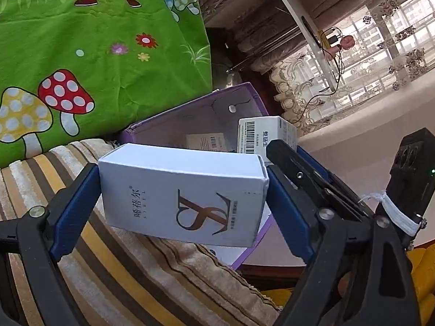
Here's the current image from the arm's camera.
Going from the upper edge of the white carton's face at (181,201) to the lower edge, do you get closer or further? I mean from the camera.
Further

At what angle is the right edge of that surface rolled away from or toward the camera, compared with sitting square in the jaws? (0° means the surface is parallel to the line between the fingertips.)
11 degrees toward

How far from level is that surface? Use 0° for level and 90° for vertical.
58 degrees

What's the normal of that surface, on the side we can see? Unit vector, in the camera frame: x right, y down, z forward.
(-0.03, 0.35, -0.94)

